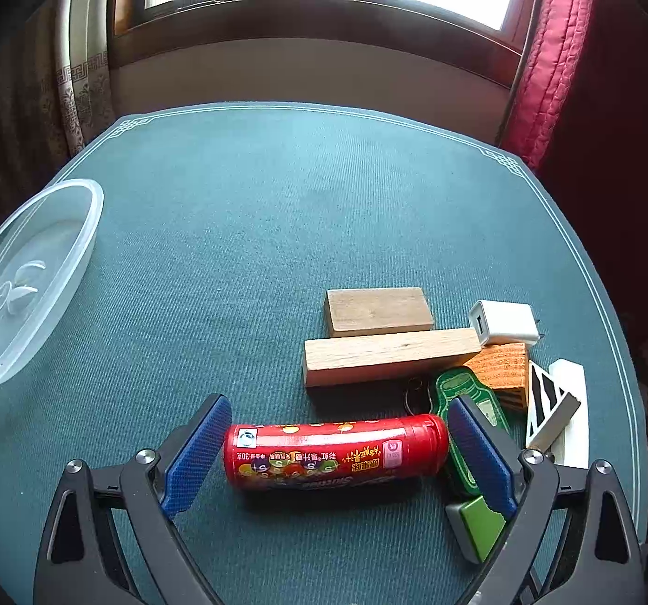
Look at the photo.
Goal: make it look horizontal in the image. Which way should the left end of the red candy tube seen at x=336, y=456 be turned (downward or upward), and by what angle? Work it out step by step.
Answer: Ends: left x=223, y=455; right x=449, y=442
Result: Turn it up by 3 degrees.
